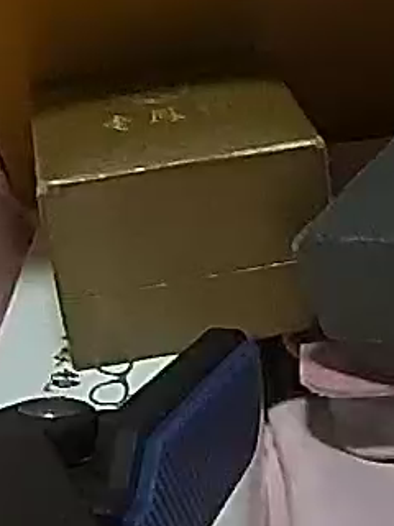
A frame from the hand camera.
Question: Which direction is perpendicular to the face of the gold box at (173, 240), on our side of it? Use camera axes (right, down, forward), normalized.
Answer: [0.12, 0.49, -0.86]

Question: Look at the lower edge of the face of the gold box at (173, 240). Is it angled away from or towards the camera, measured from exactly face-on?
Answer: Away from the camera

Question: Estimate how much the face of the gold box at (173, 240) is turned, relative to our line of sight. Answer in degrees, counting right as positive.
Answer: 6

